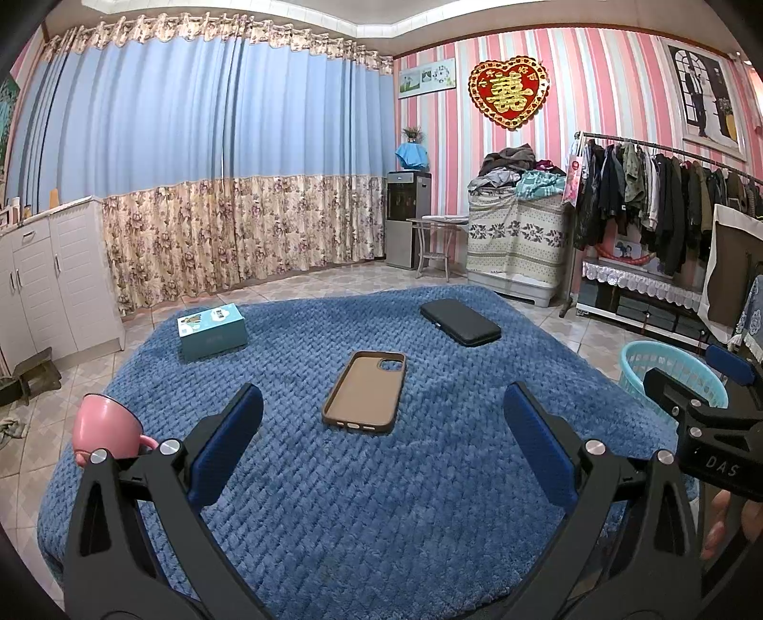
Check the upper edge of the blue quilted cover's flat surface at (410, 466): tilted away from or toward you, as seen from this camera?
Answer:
away
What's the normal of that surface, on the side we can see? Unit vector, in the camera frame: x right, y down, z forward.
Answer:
(0.00, -0.92, -0.38)
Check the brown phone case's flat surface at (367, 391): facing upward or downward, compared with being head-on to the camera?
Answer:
up
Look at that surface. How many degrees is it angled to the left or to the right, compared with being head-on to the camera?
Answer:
2° left
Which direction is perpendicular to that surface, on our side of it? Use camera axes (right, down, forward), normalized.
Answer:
(0.00, -0.94, -0.35)
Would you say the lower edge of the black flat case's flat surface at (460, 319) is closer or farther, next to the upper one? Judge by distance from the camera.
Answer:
closer
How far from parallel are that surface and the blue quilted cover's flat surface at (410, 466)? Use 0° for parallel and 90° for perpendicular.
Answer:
4°
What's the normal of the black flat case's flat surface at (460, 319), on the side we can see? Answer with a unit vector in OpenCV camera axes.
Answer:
(-0.04, -0.90, -0.43)
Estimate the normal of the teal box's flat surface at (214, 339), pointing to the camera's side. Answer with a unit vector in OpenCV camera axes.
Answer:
(0.64, 0.26, -0.72)
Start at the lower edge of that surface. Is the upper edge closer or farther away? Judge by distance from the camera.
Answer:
closer
